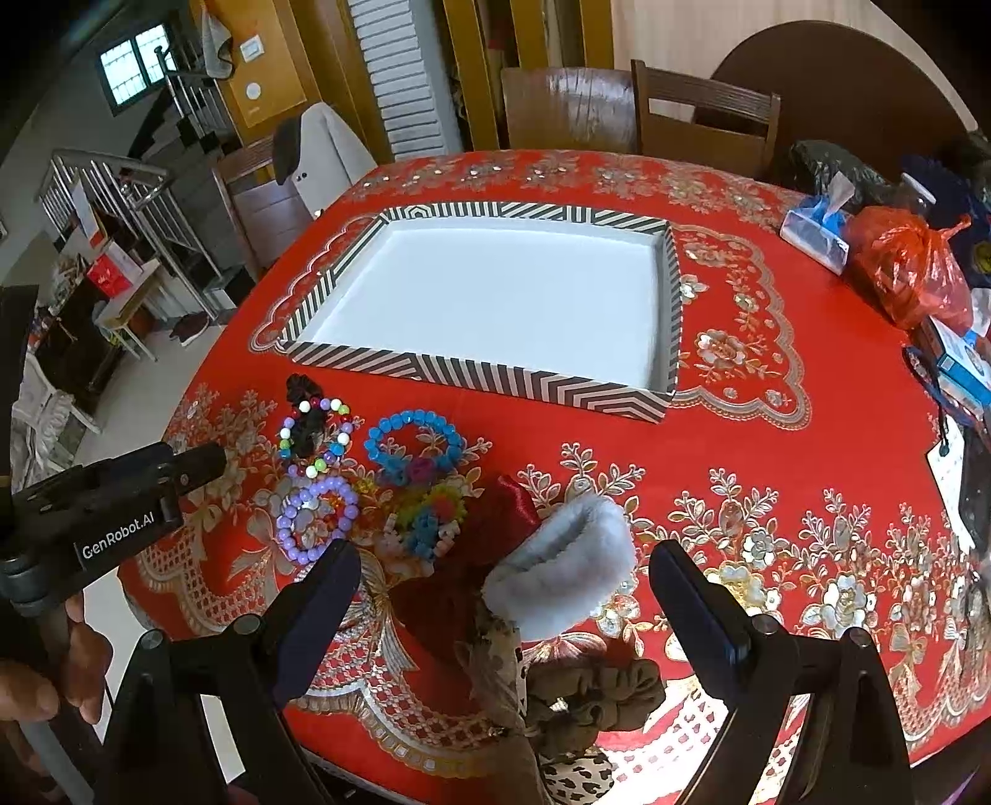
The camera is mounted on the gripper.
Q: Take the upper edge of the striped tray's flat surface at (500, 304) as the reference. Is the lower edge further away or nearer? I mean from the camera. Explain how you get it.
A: Normal (right, down, forward): (-0.13, -0.55, -0.83)
Result: Nearer.
